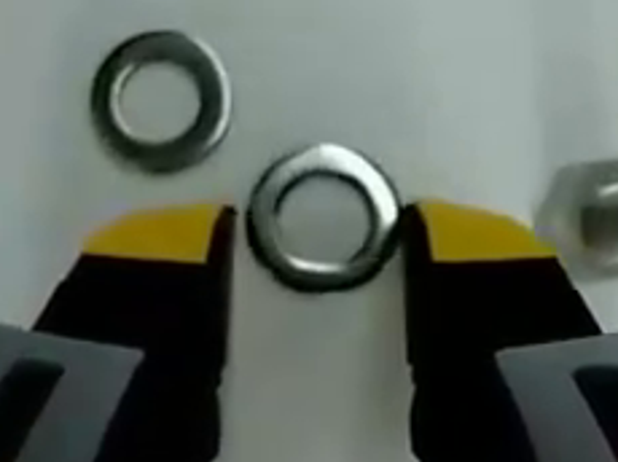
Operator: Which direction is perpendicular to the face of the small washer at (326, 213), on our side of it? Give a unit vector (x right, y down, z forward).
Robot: (-0.01, 0.04, -1.00)
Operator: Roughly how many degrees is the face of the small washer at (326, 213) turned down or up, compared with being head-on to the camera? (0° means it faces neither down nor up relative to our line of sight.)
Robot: Down by 1 degree.
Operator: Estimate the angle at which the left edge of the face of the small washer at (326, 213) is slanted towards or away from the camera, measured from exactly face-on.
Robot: Towards the camera by 1 degree.
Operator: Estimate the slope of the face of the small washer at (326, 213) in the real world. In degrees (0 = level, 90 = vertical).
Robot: 2 degrees.
